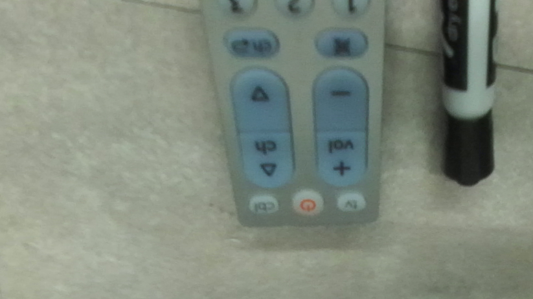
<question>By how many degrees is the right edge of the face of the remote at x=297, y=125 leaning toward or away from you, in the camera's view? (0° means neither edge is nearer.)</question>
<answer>Toward by 1°</answer>
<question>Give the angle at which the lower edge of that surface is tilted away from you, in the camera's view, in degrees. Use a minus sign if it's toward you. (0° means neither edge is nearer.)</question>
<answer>36</answer>
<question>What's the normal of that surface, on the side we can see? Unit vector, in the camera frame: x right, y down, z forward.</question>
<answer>[-0.04, 0.61, -0.79]</answer>
